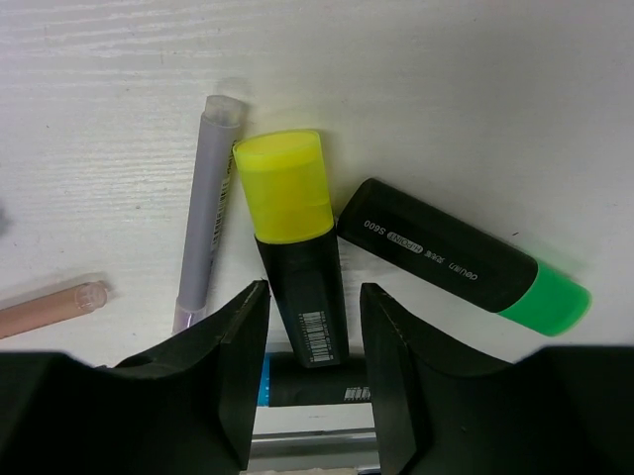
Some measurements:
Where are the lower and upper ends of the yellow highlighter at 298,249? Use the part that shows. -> 324,366 and 273,132
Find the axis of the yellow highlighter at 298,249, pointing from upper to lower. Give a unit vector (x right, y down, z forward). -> [0.15, 0.81, 0.57]
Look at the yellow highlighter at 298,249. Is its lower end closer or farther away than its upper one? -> farther away
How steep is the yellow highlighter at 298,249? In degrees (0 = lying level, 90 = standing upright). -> 0°
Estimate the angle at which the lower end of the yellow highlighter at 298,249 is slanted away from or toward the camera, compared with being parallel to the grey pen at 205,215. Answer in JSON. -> {"direction": "none", "degrees": 0}
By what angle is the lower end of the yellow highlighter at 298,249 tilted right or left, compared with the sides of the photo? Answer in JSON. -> {"direction": "right", "degrees": 12}
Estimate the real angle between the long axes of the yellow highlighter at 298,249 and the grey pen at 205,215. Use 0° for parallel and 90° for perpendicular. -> 25°
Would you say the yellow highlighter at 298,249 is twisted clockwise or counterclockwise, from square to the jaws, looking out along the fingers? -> counterclockwise
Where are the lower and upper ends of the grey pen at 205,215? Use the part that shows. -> 187,334 and 223,95
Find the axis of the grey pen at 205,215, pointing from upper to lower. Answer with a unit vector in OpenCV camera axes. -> [-0.28, 0.78, 0.55]
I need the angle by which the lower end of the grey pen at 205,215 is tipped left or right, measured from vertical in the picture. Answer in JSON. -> {"direction": "left", "degrees": 8}
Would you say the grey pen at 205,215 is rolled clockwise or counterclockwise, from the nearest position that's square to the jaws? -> clockwise
